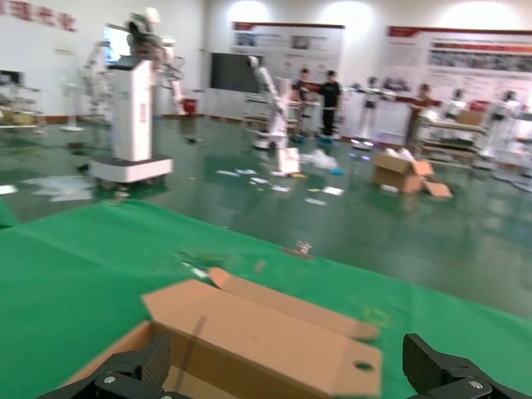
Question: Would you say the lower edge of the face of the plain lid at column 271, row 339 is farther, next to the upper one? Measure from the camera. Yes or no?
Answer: No

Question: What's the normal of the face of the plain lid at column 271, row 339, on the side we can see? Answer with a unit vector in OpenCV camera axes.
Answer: x=0.23, y=-0.97, z=-0.04

